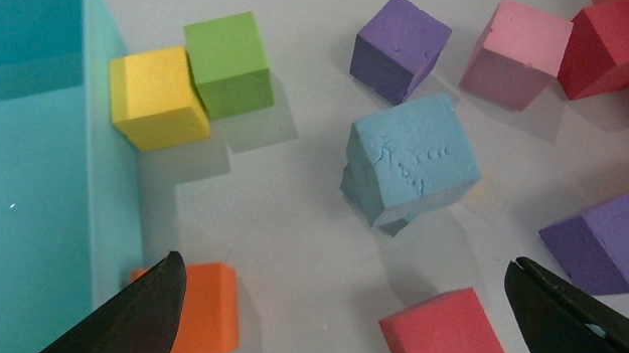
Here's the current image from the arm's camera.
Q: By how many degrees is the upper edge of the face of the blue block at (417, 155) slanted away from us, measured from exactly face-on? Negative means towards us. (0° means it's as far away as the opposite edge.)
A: 26
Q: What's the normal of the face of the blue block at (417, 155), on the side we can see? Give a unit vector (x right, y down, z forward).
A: [0.02, -0.38, -0.93]
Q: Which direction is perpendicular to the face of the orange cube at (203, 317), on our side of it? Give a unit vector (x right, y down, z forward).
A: [0.03, -0.34, -0.94]
